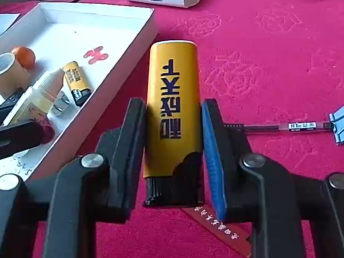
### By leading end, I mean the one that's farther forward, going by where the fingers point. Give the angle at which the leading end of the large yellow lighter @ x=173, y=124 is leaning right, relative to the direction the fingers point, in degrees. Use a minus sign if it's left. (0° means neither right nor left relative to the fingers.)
-1

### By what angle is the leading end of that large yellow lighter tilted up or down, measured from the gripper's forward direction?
Up by 36 degrees

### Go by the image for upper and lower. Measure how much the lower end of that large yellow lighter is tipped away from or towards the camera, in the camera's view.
Towards by 23 degrees

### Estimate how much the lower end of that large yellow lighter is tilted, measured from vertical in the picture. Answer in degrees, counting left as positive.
-1

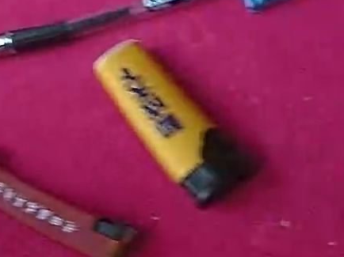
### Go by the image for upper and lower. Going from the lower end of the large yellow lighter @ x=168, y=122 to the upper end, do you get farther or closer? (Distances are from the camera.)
Farther

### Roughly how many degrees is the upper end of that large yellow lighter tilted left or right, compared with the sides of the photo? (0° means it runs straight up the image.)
Left by 39 degrees

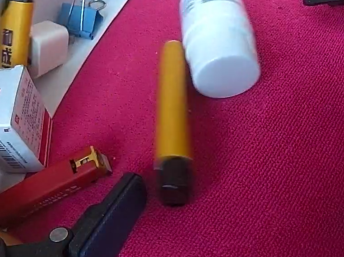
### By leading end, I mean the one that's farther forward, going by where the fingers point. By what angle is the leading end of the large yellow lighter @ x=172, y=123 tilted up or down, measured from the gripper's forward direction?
Up by 38 degrees

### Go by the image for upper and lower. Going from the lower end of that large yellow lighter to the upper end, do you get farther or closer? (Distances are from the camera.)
Farther

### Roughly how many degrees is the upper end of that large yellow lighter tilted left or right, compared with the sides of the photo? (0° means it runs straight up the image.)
0 degrees

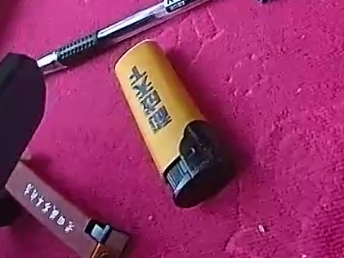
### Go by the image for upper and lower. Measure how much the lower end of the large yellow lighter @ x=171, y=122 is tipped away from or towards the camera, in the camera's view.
Towards by 45 degrees

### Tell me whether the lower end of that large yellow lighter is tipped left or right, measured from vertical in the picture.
Right

